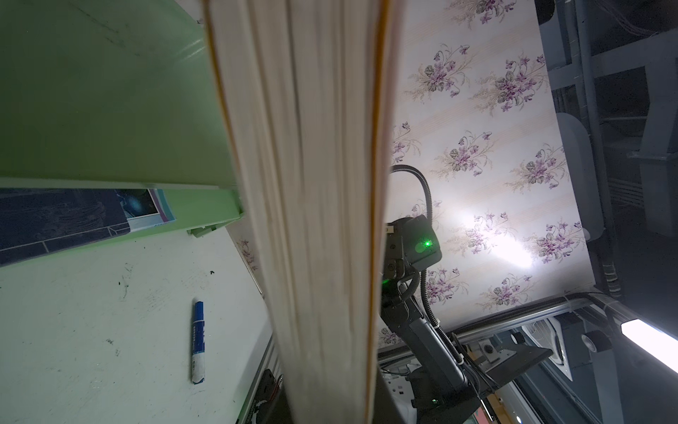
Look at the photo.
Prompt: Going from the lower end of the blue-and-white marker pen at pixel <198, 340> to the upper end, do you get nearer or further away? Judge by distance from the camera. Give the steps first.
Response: Ends: upper <198, 301>; lower <198, 383>
Axis, lower to upper (right, down, forward): x=-0.28, y=-0.83, z=0.47
Result: further away

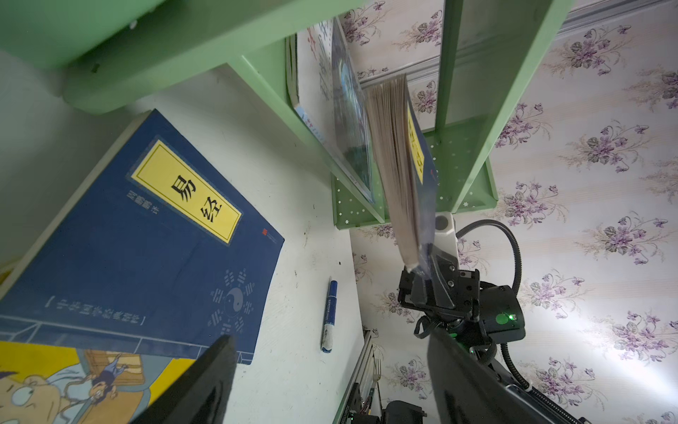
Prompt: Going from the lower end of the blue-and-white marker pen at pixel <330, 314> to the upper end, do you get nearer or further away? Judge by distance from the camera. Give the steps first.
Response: Ends: upper <334, 280>; lower <325, 352>
Axis, lower to upper (right, down, forward): x=0.10, y=-0.73, z=0.67
Result: further away

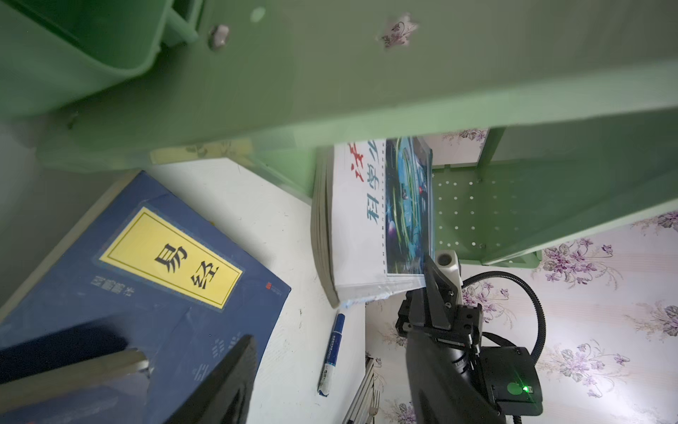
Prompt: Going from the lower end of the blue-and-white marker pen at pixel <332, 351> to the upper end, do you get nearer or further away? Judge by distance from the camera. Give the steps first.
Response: Ends: upper <342, 313>; lower <322, 395>
Axis, lower to upper (right, down, forward): x=0.26, y=-0.71, z=0.66
Result: further away

